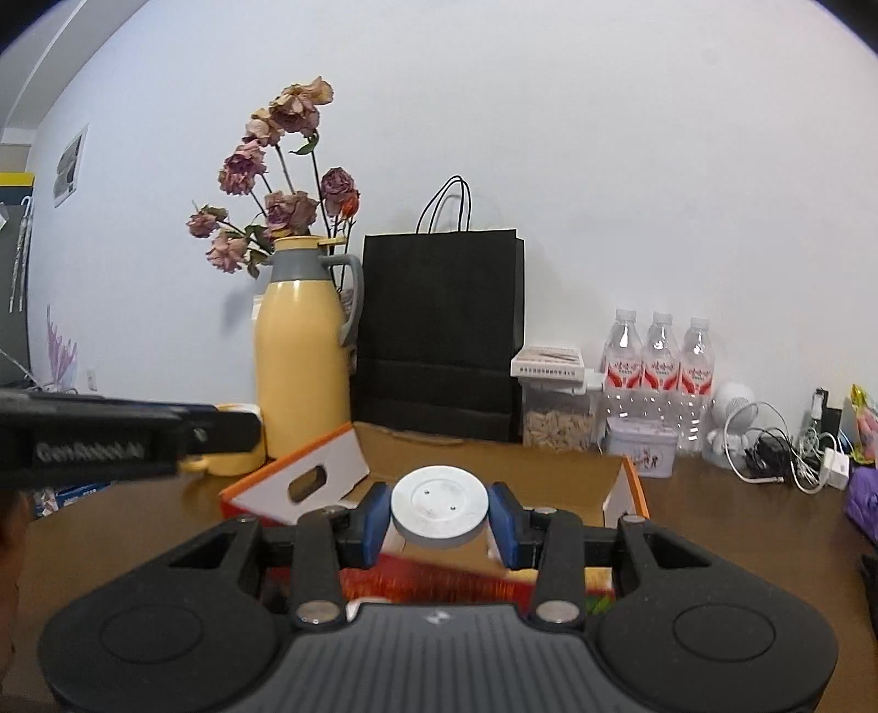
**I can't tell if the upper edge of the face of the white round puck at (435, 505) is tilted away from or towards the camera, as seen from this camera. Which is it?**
away

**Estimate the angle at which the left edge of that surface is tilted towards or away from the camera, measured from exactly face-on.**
away by 3°

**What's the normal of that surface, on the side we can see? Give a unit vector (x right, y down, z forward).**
(-0.03, -0.87, -0.49)

